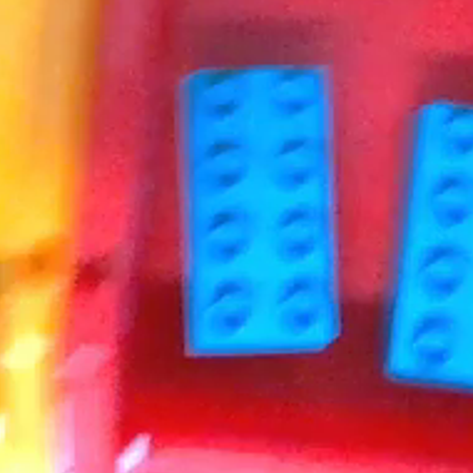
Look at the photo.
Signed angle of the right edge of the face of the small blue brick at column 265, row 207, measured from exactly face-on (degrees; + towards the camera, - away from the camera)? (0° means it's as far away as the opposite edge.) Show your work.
Normal (right, down, forward): x=0.07, y=0.01, z=-1.00
Result: -6
